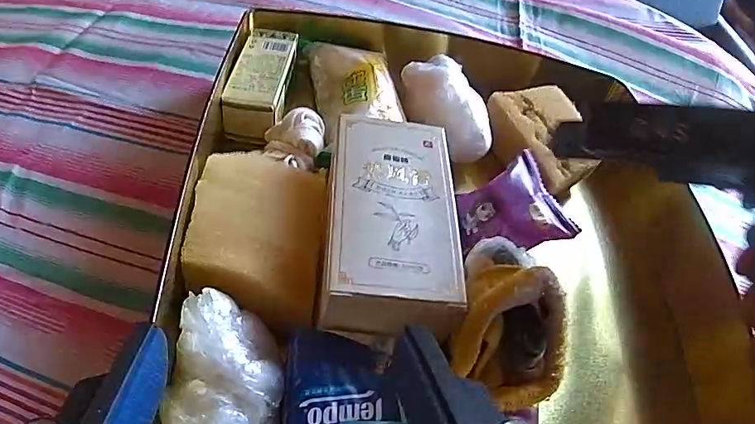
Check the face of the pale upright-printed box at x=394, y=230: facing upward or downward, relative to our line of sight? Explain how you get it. Normal (right, down, forward): x=0.20, y=-0.62, z=-0.76
Result: Up.
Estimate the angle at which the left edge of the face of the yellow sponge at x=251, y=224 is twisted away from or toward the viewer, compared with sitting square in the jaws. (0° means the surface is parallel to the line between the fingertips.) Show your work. Normal (right, down, forward): x=0.24, y=-0.63, z=-0.73
Line between the fingertips: x=0.98, y=0.00, z=0.21
Result: Toward by 5°.
